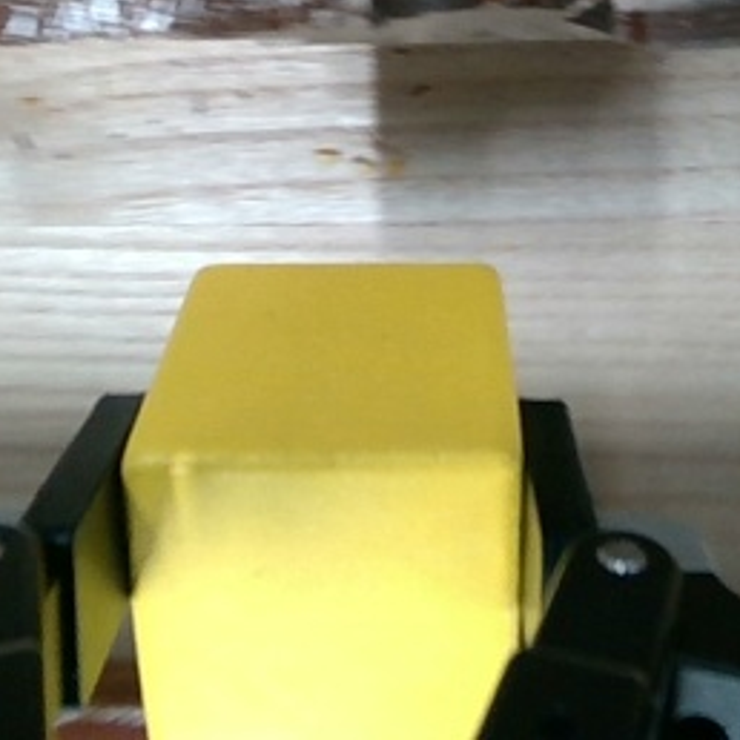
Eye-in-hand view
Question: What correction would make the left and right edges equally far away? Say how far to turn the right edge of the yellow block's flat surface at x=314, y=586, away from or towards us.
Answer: Turn it 7 deg away from us

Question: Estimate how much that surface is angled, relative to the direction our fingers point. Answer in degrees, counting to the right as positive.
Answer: -2

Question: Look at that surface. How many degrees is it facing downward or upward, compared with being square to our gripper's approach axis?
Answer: 9 deg downward

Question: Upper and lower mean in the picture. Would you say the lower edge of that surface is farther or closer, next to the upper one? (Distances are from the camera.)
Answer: Farther

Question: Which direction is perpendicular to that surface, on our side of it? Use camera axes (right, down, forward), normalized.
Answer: (-0.05, 0.52, -0.85)

